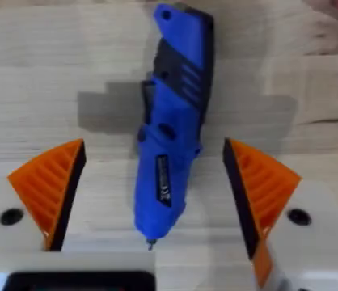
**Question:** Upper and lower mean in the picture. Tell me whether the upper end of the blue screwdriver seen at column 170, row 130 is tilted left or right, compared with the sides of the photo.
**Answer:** right

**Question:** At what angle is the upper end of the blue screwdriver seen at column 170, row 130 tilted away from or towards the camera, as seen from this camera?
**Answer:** 22° towards

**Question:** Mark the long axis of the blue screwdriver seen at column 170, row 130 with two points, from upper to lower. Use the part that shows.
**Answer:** column 192, row 6 and column 149, row 249

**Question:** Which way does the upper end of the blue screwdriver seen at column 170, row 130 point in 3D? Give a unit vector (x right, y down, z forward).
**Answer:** [0.16, -0.92, -0.36]

